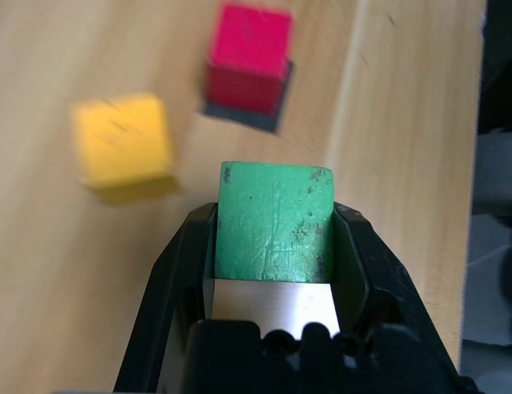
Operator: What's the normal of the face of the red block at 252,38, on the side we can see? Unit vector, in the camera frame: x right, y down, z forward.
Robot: [0.07, -0.22, -0.97]
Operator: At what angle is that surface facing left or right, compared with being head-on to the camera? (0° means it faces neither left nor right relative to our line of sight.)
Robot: right by 4 degrees
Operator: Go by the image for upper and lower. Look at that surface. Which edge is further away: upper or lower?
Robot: upper
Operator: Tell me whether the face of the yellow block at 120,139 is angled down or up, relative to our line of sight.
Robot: up
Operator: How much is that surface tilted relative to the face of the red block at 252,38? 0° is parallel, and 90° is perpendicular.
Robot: 2 degrees
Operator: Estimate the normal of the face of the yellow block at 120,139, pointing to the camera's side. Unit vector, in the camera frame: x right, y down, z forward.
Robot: [0.10, -0.25, -0.96]
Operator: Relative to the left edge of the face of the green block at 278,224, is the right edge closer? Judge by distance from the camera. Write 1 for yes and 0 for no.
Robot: 0
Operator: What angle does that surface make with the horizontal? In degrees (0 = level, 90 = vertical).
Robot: 4 degrees
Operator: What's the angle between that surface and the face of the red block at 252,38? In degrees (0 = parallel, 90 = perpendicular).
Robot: 1 degree
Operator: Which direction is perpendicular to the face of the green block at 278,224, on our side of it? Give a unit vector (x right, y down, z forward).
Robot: [0.08, -0.20, -0.98]
